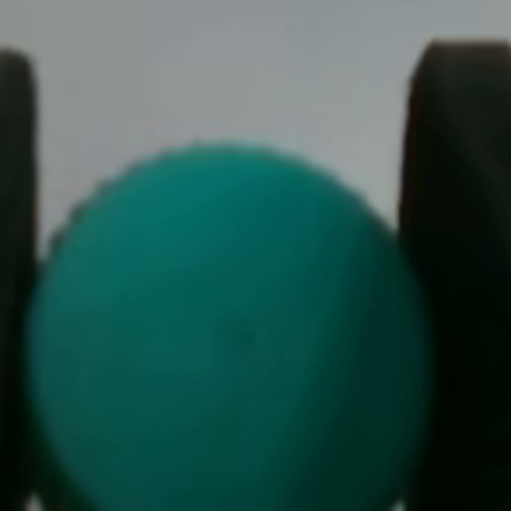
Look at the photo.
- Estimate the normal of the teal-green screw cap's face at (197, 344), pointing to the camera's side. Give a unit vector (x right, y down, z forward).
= x=0.13, y=-0.38, z=-0.92
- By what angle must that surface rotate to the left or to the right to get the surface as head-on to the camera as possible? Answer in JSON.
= {"turn": "left", "degrees": 7}
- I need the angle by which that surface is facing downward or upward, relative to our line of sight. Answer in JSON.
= {"direction": "up", "degrees": 20}
